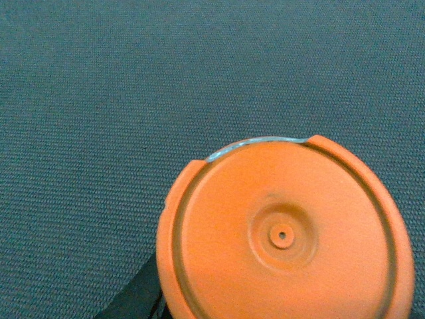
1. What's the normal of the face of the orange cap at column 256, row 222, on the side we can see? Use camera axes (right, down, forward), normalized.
[-0.04, -0.31, -0.95]
